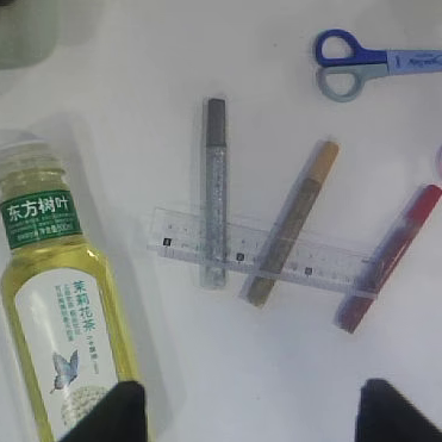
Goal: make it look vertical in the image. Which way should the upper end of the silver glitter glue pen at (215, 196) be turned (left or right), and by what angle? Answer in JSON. {"turn": "left", "degrees": 1}
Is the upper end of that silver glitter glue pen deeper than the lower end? Yes.
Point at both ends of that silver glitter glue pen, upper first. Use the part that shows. (216, 99) and (214, 288)
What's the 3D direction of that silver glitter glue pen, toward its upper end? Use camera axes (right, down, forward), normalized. x=0.01, y=-0.99, z=0.14
